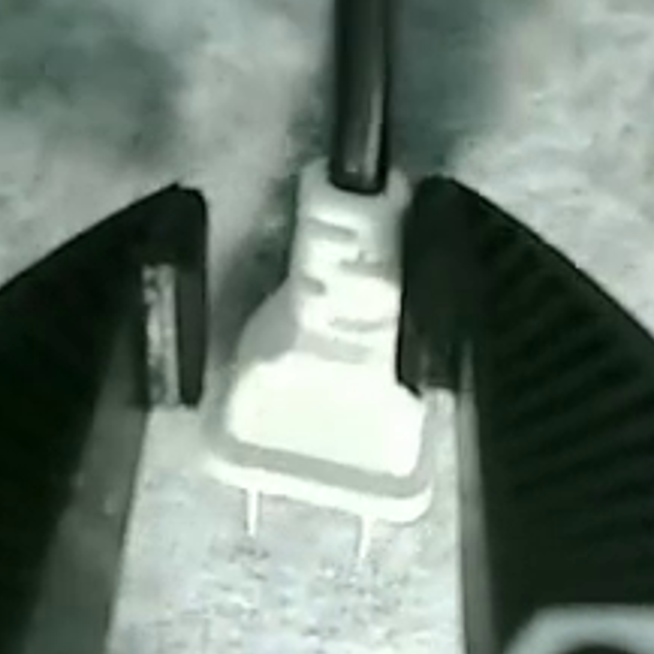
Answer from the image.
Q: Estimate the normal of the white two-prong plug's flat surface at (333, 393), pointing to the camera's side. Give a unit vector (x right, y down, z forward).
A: x=-0.07, y=0.75, z=-0.66
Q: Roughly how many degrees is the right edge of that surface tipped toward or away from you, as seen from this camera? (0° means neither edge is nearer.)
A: toward by 6 degrees
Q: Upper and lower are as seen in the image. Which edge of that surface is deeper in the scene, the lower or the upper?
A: lower
